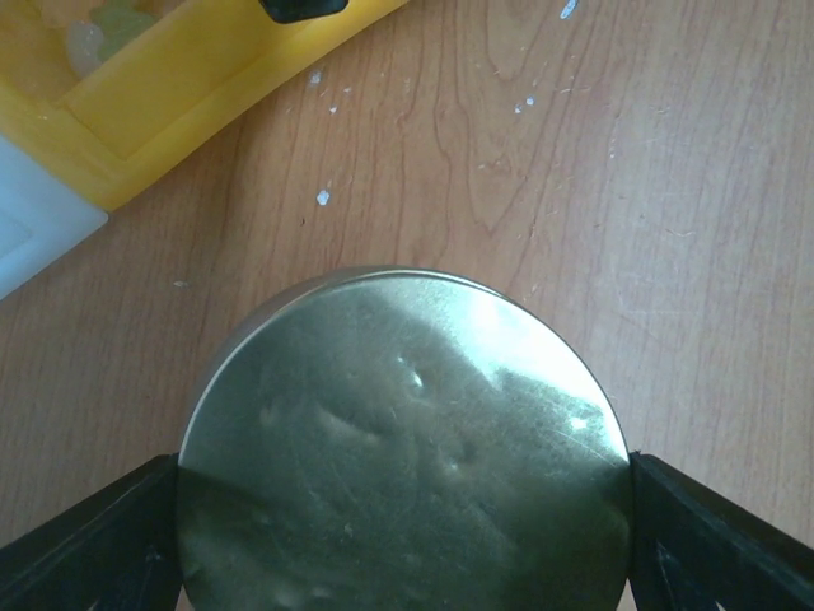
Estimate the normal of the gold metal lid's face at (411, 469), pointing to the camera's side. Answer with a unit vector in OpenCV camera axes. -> (0.01, -0.08, -1.00)
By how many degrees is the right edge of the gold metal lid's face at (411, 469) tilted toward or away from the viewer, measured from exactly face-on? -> 1° away from the viewer.
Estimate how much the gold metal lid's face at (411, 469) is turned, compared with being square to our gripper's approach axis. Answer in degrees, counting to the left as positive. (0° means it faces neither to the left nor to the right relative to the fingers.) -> 0
